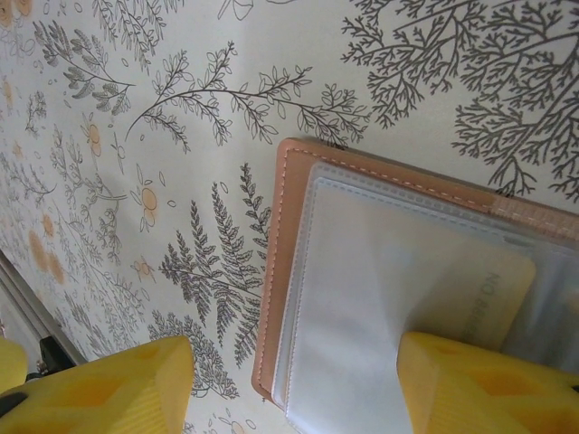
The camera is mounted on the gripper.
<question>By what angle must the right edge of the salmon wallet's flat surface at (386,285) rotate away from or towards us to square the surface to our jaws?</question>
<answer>turn it away from us by 37 degrees</answer>
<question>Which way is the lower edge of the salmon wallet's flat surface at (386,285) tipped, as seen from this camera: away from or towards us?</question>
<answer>away</answer>
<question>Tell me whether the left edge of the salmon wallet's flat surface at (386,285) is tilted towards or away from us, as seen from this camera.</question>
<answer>away</answer>
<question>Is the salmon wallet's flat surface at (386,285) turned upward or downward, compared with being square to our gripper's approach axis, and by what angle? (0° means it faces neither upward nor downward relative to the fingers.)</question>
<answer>up by 9 degrees</answer>
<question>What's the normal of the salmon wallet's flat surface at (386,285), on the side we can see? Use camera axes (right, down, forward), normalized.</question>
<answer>[-0.61, 0.23, -0.76]</answer>
